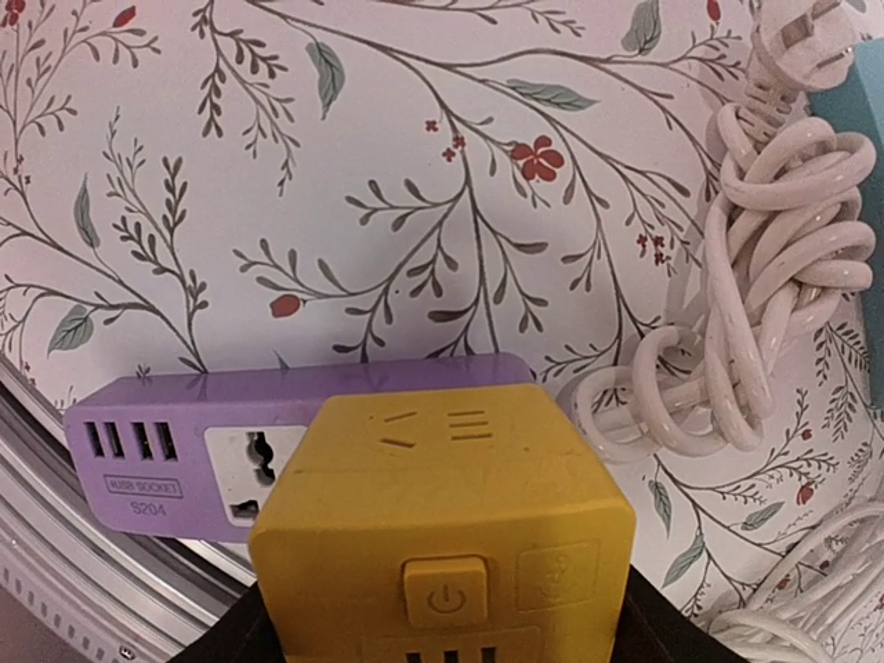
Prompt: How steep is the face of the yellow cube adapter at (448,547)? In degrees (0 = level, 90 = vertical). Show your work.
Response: Normal (right, down, forward): (0.03, 0.14, -0.99)
Up: (0.00, 0.20, -0.98)
Result: 4°.

